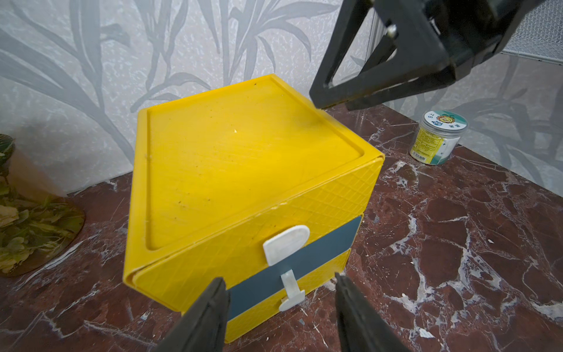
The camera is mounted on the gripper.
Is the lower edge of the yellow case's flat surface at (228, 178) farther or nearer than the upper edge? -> Nearer.
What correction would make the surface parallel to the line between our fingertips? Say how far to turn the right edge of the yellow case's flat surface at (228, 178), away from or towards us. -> Turn it 4 deg away from us.
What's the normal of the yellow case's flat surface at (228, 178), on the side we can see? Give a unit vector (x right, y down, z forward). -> (-0.07, -0.71, -0.70)
